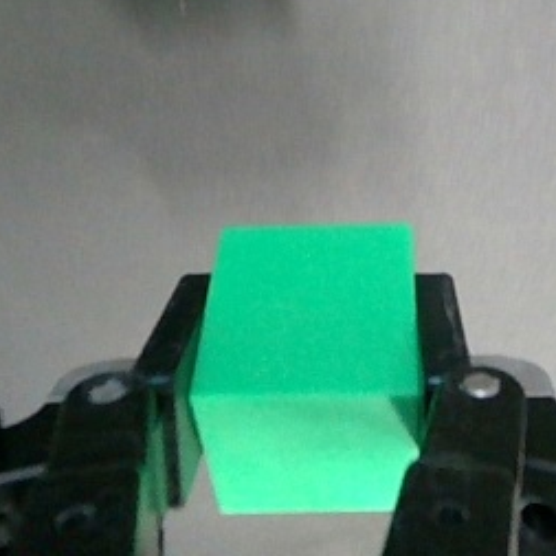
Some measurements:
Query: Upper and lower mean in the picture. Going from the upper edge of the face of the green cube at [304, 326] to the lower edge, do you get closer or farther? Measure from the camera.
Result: Closer
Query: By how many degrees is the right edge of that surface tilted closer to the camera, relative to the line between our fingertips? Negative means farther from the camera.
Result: -1
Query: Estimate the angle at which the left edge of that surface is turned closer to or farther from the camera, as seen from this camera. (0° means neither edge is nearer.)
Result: Farther from the camera by 4 degrees
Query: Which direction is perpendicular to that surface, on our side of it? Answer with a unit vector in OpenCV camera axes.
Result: x=-0.08, y=-0.62, z=-0.78
